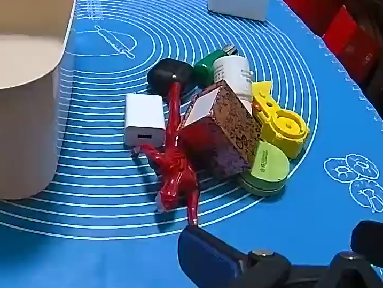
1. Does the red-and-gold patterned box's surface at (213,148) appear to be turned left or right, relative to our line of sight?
left
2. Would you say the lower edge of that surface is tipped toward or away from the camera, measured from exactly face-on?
away from the camera
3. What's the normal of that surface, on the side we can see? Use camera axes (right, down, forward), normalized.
(-0.32, 0.63, -0.71)
